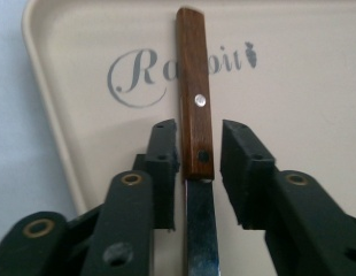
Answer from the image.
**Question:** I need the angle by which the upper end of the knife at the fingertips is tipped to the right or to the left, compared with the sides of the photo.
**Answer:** 4° left

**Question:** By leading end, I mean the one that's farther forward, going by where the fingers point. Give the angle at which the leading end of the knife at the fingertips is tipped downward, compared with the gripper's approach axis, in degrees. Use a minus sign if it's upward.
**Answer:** -54

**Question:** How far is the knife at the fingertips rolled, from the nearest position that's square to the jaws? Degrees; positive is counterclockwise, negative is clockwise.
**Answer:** 3

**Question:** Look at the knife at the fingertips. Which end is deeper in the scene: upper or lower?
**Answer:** Upper

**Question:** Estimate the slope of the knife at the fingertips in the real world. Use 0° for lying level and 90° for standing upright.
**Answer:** 3°

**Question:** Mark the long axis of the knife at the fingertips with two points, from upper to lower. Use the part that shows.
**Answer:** (186,7) and (204,275)

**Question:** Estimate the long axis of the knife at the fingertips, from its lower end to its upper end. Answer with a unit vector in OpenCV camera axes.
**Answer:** [-0.04, -0.95, 0.30]

